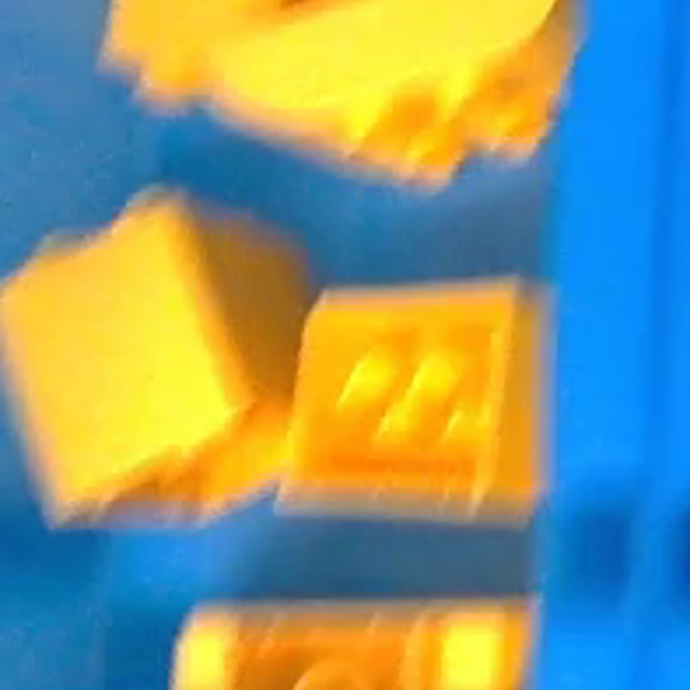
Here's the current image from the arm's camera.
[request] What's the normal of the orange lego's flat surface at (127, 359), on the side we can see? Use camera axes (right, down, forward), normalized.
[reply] (-0.51, -0.16, -0.85)
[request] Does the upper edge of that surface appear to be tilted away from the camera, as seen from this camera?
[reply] Yes
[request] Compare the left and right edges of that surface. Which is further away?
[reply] Left
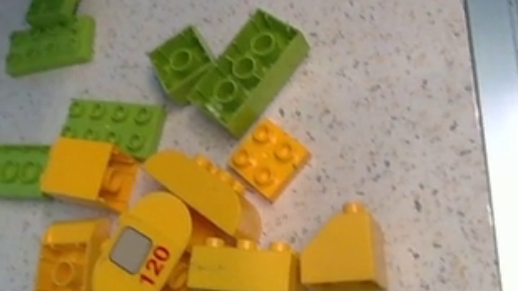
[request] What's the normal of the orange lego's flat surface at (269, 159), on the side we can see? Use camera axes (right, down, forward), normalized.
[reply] (-0.27, -0.29, -0.92)
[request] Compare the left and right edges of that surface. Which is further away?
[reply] Left
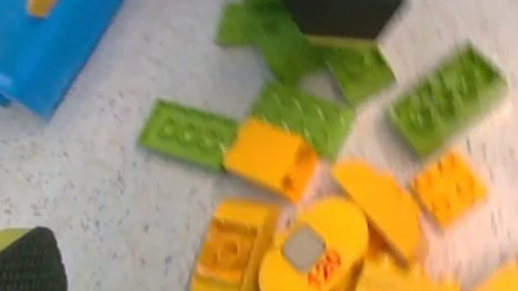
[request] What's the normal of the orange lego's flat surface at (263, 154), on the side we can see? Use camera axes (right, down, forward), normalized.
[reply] (-0.38, -0.36, -0.85)
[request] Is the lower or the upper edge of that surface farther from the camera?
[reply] Upper
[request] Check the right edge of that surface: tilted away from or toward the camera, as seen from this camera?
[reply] Toward
